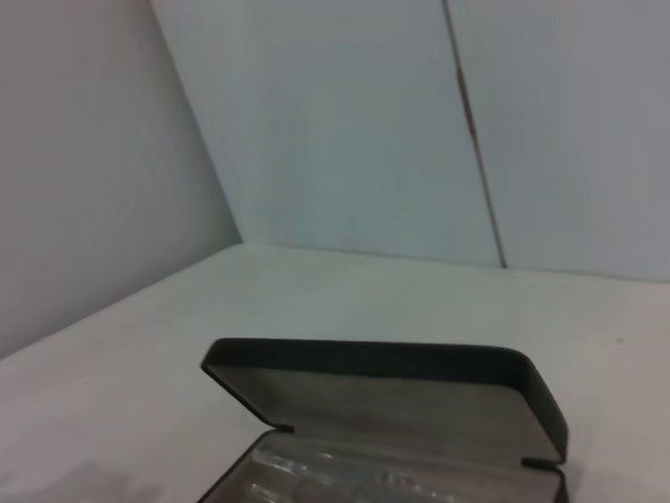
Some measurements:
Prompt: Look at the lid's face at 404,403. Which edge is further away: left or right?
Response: left

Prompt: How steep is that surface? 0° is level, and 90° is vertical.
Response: 62°

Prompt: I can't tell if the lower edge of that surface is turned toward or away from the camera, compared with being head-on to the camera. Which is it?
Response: away

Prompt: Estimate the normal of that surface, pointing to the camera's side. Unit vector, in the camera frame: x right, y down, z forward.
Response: [-0.34, 0.77, -0.54]

